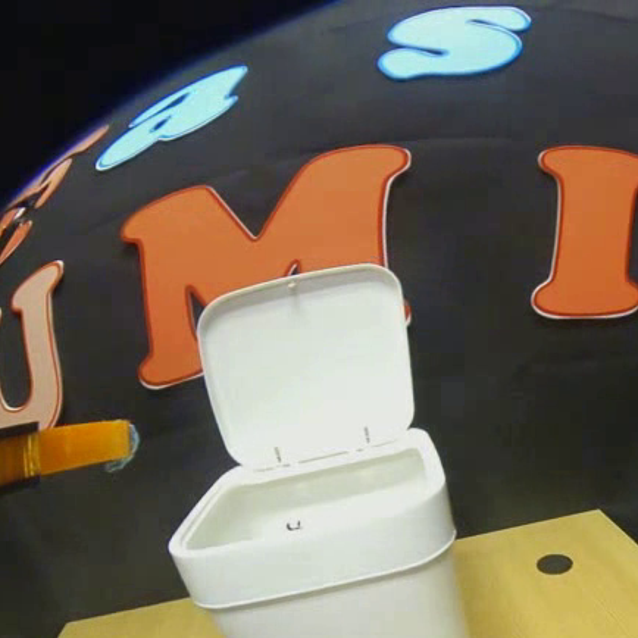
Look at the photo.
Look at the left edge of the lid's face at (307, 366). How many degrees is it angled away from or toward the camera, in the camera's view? 6 degrees away
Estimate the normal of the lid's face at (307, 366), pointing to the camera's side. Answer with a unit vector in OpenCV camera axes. [-0.09, 0.03, -1.00]
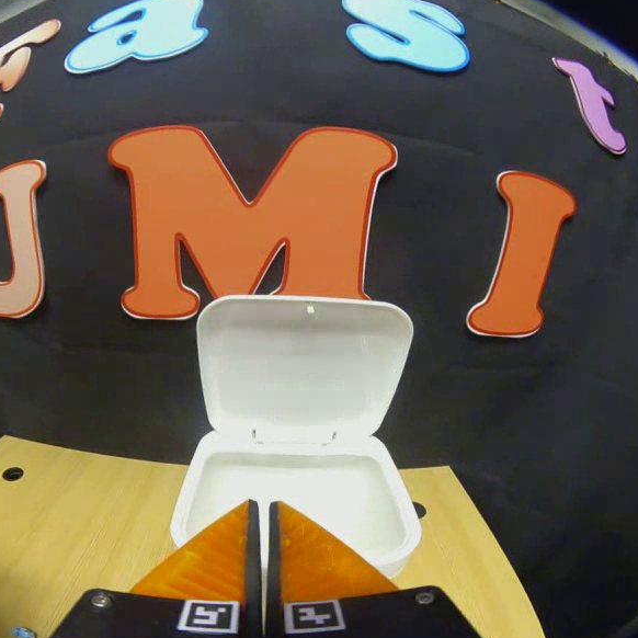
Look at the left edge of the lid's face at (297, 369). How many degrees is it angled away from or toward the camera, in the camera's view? 3 degrees toward
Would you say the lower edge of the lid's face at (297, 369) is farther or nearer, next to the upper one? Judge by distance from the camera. farther
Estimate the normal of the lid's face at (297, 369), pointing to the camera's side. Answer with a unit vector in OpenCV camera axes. [0.10, 0.34, -0.93]
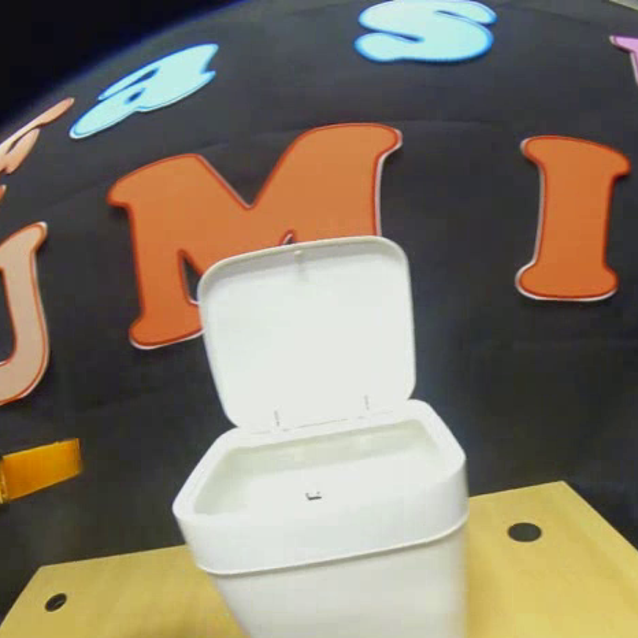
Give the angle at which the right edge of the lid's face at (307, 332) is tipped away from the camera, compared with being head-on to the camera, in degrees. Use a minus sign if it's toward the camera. -2
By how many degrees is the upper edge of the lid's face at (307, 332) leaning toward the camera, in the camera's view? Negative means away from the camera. 8
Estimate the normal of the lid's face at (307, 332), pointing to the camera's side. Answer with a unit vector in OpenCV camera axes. [0.00, 0.10, -0.99]
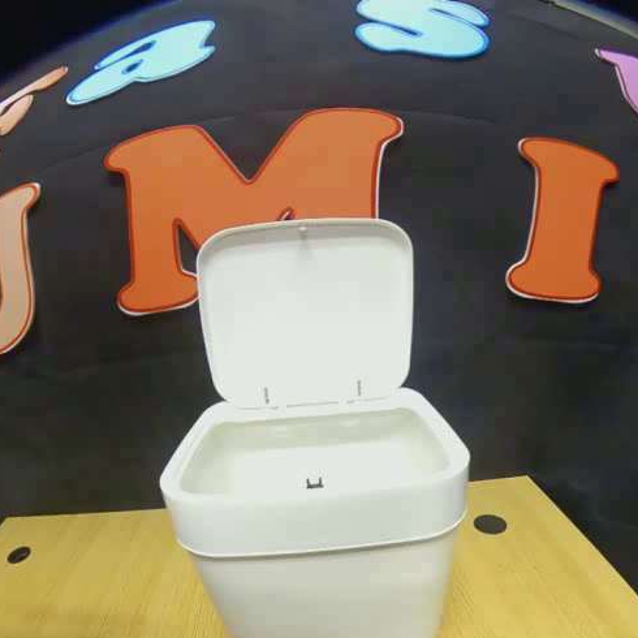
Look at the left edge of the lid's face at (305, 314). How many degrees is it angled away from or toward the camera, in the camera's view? 1 degree toward
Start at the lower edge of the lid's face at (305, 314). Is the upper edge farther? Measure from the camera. no
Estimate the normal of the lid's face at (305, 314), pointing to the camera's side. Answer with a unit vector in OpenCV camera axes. [0.05, 0.16, -0.99]
